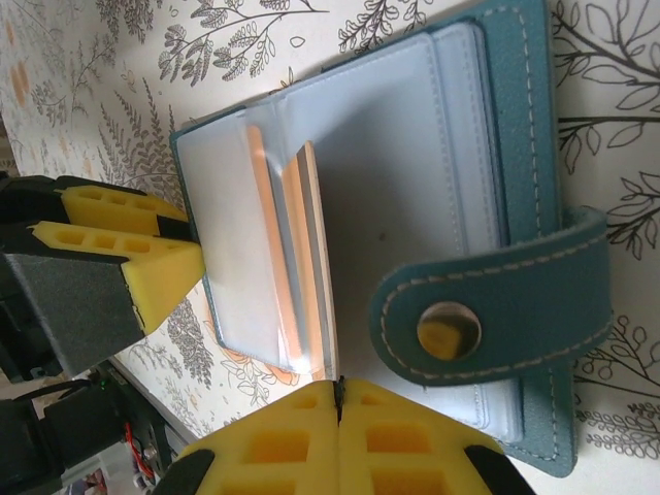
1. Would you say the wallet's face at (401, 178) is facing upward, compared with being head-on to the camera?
No.
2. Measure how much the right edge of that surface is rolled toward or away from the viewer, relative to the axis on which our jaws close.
42° toward.
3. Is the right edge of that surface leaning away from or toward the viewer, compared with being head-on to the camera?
Toward.
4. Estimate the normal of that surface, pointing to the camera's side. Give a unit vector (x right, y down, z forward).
[-0.67, 0.27, -0.69]
